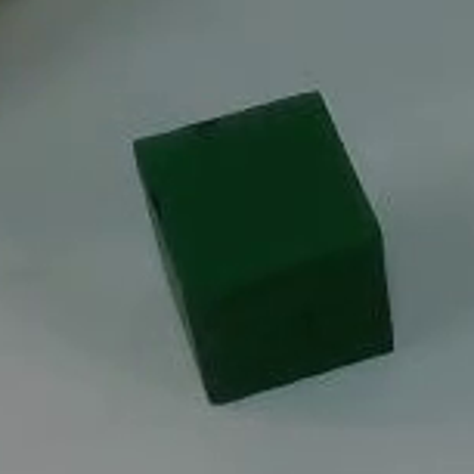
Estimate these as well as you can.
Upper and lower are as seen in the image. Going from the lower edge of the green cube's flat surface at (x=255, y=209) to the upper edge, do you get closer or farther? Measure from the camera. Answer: Farther.
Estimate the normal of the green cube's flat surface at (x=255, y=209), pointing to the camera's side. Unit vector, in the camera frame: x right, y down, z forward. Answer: [-0.12, -0.61, -0.78]
